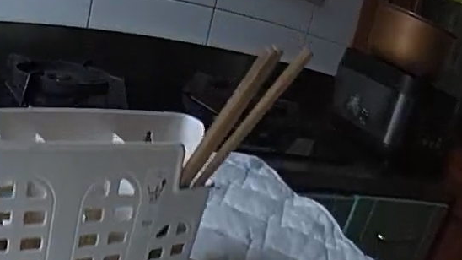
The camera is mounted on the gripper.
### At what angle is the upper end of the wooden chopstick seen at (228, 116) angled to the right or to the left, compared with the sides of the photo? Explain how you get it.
Ends: upper (276, 48); lower (179, 185)
Result: Right by 35 deg.

